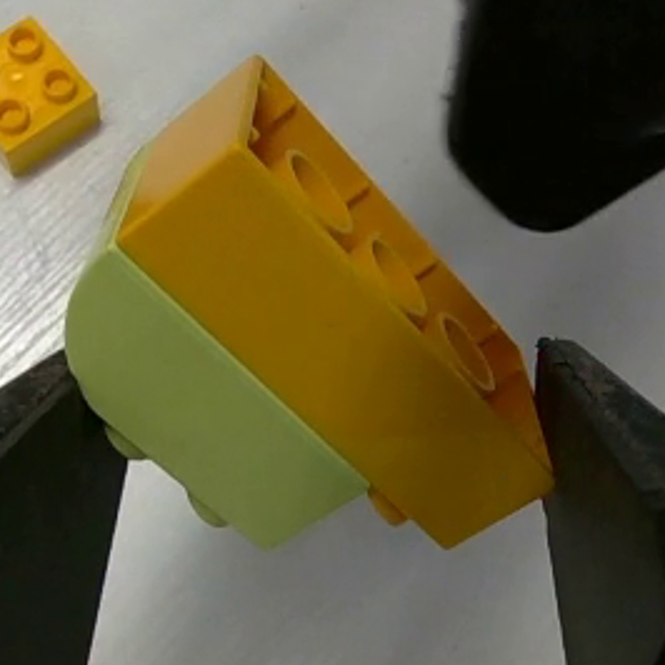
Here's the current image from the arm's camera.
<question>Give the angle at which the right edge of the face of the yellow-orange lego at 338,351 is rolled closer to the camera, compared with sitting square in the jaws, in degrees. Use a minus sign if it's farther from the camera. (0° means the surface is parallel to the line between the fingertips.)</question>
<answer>-4</answer>
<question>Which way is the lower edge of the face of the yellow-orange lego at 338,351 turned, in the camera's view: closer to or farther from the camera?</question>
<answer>Farther</answer>
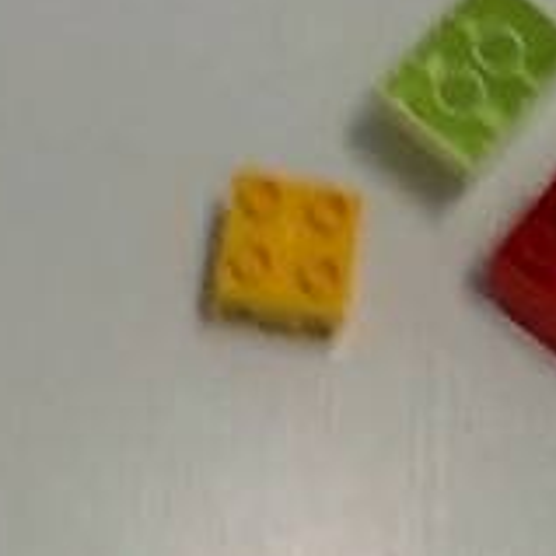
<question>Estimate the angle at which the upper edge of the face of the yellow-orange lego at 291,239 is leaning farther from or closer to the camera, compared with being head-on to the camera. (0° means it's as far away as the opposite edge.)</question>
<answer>25° farther</answer>
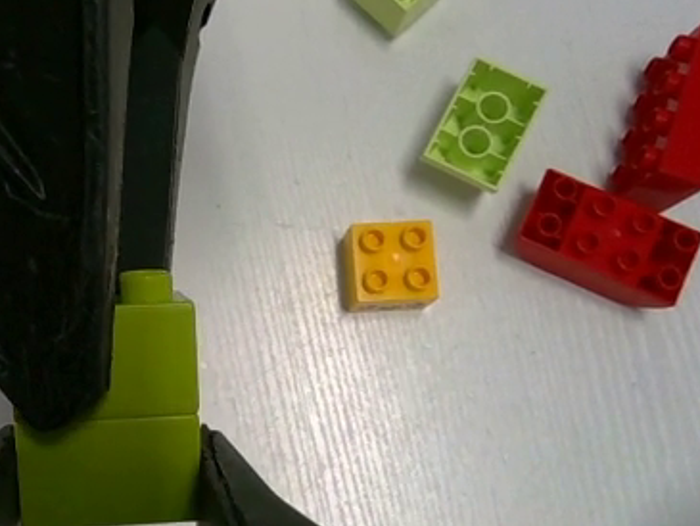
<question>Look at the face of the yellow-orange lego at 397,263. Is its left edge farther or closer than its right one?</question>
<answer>Closer</answer>
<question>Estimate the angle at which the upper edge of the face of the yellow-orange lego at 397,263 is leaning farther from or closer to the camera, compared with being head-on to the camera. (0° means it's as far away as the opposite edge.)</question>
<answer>15° farther</answer>
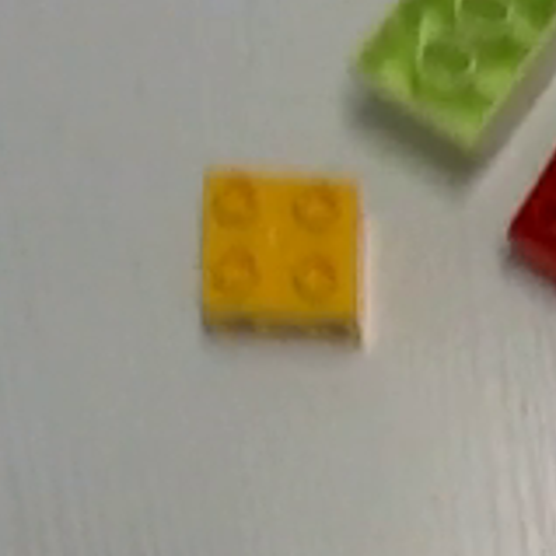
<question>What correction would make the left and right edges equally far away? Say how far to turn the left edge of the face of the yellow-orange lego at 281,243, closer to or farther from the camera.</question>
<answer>Turn it 7° closer to the camera</answer>
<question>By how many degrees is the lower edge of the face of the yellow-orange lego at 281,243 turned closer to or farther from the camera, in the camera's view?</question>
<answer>23° closer</answer>
